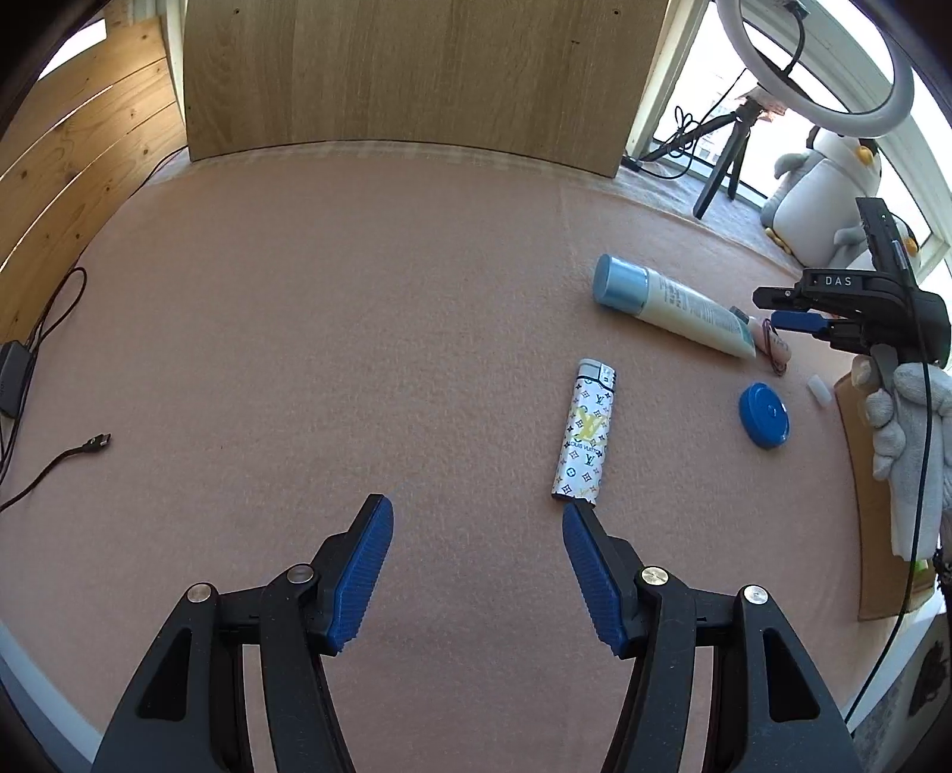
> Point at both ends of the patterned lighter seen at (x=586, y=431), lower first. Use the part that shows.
(x=570, y=501) and (x=601, y=361)
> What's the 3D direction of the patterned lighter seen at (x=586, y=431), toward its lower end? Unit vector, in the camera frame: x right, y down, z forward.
[-0.33, 0.80, -0.51]
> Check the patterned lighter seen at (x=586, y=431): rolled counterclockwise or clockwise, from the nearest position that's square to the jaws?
clockwise
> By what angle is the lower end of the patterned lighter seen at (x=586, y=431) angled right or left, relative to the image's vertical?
13° left
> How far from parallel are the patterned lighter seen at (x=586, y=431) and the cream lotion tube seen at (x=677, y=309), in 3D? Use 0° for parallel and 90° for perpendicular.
83°
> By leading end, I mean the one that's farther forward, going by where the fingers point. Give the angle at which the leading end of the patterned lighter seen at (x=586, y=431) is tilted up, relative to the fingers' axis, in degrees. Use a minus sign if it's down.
45
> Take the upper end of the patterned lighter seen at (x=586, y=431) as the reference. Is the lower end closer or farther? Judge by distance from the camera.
closer
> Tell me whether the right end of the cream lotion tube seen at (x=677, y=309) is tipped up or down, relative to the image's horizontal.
down
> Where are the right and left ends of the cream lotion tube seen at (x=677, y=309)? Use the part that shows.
(x=757, y=350) and (x=593, y=273)
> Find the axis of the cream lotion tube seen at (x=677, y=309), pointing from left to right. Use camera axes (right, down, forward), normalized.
[0.96, 0.27, 0.04]
